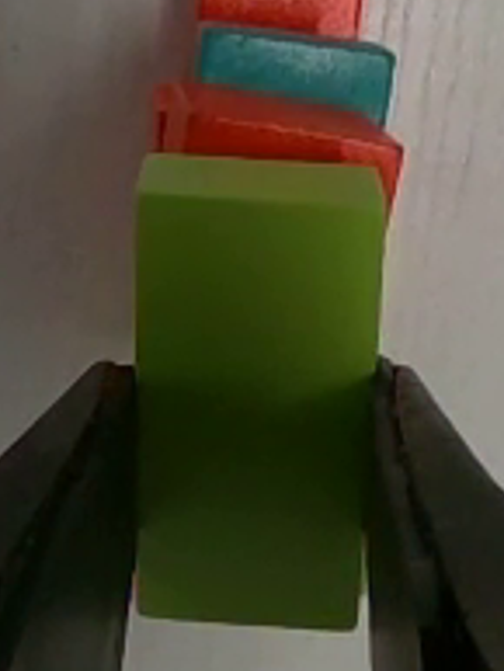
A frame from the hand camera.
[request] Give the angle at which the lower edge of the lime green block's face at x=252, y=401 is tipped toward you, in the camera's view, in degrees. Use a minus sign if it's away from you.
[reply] -27
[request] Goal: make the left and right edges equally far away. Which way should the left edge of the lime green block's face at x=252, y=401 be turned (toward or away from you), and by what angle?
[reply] turn it toward me by 1°
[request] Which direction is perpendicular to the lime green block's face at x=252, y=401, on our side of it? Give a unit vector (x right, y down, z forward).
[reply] [-0.01, 0.42, -0.91]
